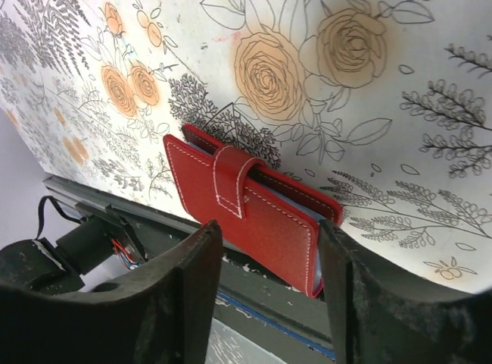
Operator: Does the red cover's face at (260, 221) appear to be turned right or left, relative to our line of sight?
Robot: left
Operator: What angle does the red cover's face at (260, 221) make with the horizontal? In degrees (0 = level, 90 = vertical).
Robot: 1°
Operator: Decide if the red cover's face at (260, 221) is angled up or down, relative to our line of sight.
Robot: down
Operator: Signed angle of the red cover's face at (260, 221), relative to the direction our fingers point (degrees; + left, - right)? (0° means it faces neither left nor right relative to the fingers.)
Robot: 38
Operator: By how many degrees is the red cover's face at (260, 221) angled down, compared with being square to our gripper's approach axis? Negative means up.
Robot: -8
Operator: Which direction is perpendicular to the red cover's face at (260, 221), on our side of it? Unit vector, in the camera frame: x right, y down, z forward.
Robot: [-0.66, 0.52, -0.54]
